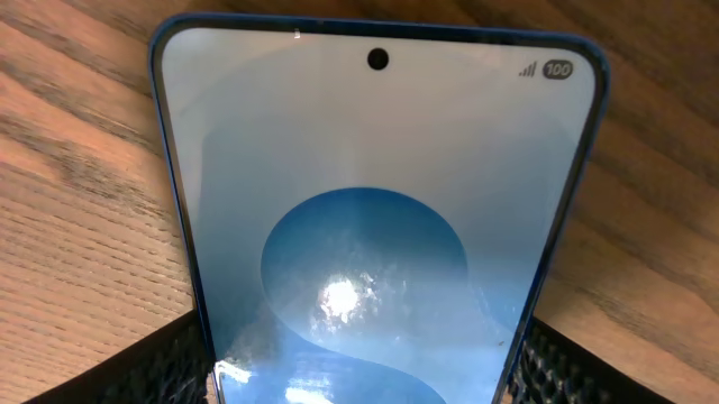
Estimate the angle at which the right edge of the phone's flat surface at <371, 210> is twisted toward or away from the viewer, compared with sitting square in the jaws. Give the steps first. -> Normal (right, down, forward): [-0.04, 0.41, -0.91]
Line between the fingertips: [1.00, 0.01, -0.01]
Result: Toward by 1°
